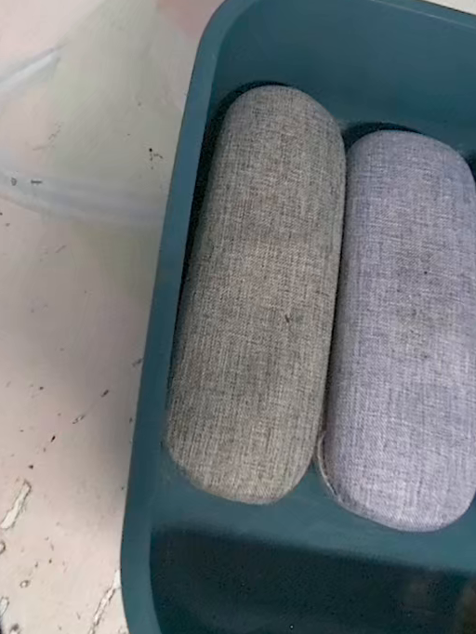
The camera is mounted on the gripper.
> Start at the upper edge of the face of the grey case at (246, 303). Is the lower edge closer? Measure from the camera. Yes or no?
yes
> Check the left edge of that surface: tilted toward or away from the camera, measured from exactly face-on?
toward
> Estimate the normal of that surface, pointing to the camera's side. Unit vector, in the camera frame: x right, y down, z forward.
[0.24, -0.22, -0.95]
